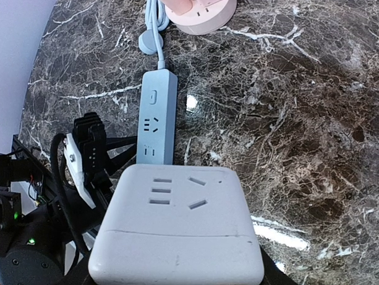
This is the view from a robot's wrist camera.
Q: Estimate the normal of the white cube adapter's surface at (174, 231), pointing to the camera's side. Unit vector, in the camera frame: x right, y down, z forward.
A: x=0.04, y=-0.85, z=-0.52
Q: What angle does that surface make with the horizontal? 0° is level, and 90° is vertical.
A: 61°
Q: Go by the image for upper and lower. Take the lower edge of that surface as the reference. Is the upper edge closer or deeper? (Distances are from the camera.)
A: deeper
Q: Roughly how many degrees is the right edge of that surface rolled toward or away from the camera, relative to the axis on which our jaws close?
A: away from the camera by 1°
